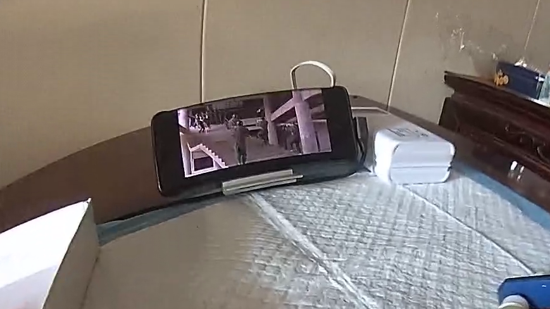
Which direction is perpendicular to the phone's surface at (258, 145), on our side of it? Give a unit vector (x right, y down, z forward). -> x=0.16, y=-0.27, z=-0.95
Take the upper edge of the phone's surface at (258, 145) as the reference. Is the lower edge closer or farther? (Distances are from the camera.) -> Closer.
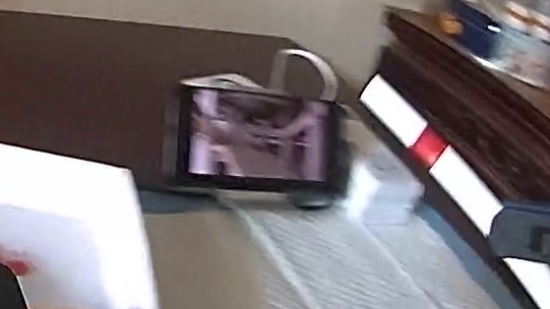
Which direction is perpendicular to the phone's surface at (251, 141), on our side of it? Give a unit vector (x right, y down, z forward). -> x=0.52, y=-0.03, z=-0.86
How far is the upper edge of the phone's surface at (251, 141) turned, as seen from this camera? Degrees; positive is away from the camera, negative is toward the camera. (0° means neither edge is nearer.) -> 3
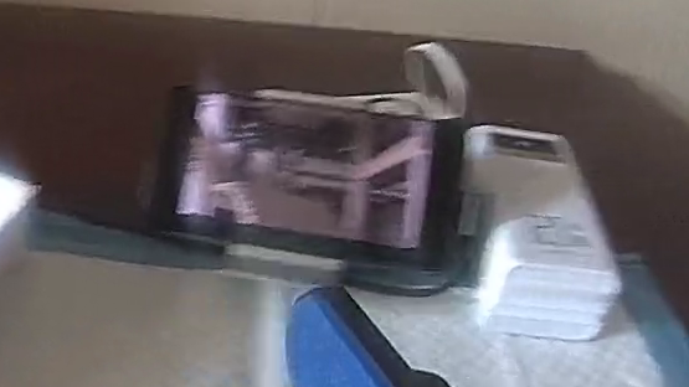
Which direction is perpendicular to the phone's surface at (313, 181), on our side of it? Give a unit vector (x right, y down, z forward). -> x=0.02, y=-0.08, z=-1.00
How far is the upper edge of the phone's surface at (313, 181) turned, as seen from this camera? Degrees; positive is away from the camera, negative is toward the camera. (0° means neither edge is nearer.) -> 5
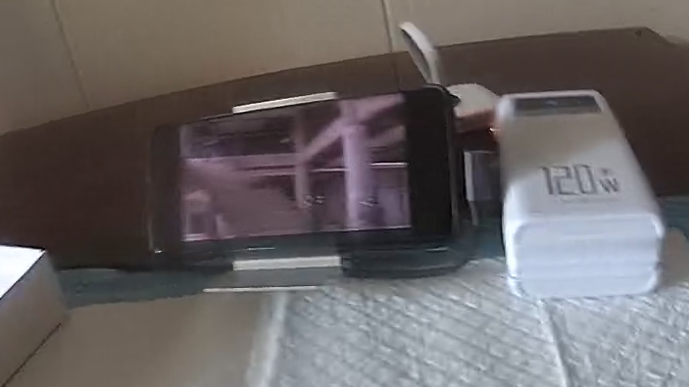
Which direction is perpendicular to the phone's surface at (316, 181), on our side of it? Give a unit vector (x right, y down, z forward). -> x=-0.31, y=-0.08, z=-0.95
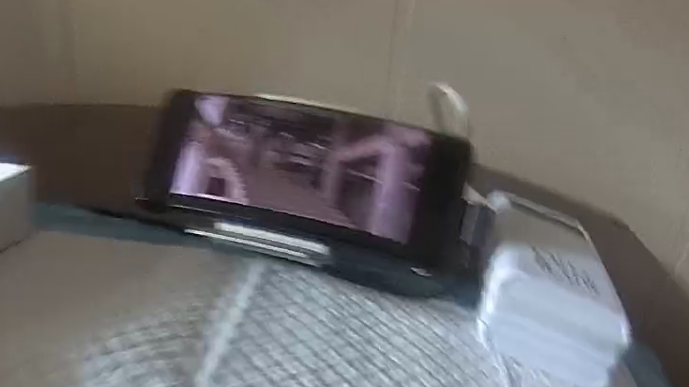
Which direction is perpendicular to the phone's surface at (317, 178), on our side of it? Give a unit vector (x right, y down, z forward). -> x=-0.13, y=-0.34, z=-0.93
